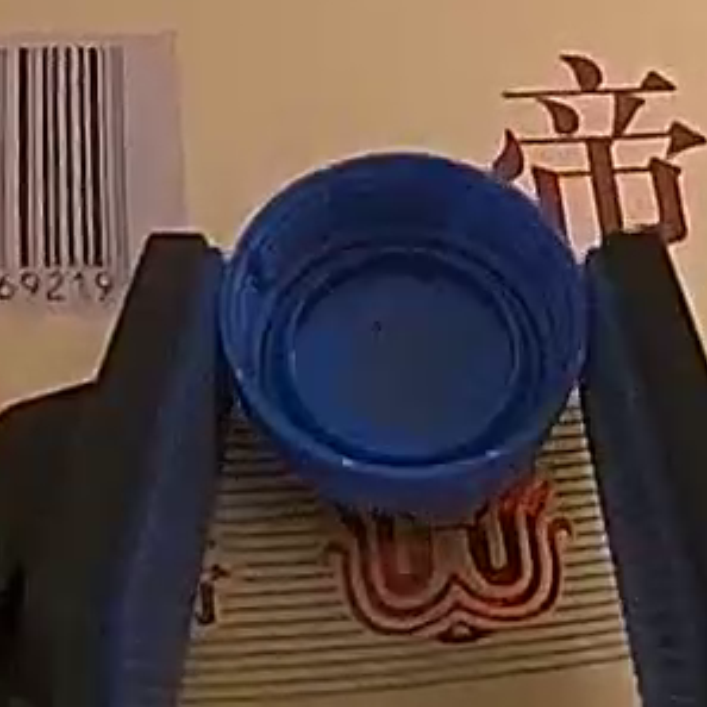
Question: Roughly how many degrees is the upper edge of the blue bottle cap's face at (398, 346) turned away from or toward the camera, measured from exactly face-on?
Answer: 2 deg toward the camera

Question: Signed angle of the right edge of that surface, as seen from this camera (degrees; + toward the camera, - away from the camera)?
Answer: -5

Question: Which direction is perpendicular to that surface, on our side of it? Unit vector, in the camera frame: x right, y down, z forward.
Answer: [0.06, 0.05, -1.00]

